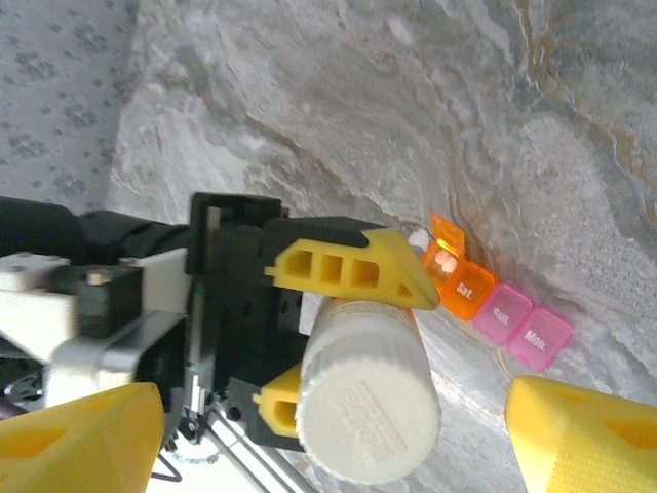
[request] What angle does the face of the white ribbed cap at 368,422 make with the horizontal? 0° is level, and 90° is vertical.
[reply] 33°
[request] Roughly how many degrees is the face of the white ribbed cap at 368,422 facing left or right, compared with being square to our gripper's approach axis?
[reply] 4° left
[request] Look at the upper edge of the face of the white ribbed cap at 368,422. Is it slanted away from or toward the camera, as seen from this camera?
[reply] toward
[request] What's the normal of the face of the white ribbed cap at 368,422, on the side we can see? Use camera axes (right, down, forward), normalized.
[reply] [-0.07, 0.20, -0.98]
